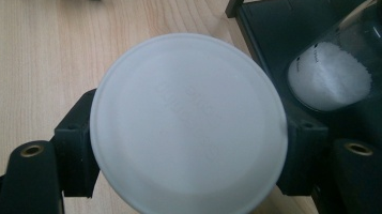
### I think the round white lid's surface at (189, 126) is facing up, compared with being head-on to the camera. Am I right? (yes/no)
Yes.

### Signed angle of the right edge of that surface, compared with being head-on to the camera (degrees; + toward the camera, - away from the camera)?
-10

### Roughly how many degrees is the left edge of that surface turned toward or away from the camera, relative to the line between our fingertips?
1 degree toward the camera.

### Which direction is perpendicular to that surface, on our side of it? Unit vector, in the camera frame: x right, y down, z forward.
(0.17, -0.28, -0.95)

